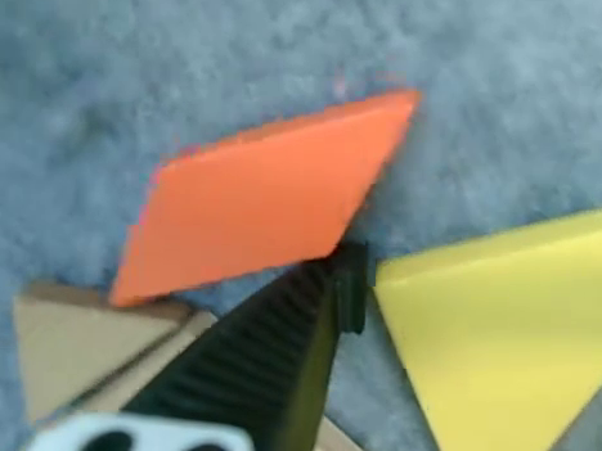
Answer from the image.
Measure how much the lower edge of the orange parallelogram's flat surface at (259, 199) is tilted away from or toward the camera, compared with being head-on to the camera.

Away by 29°.

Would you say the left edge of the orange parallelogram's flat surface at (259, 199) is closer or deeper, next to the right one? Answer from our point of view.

Deeper.

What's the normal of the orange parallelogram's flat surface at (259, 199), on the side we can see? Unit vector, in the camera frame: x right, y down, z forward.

x=-0.22, y=0.50, z=-0.84

